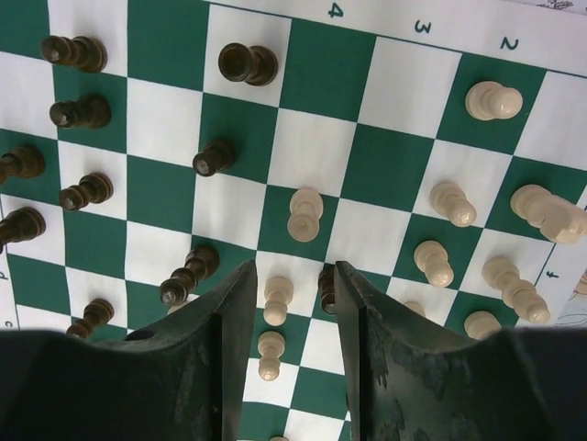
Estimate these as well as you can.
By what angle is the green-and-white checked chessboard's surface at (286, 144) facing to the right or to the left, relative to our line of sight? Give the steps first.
Normal (right, down, forward): x=-0.10, y=0.35, z=-0.93
Result: Left by 7°

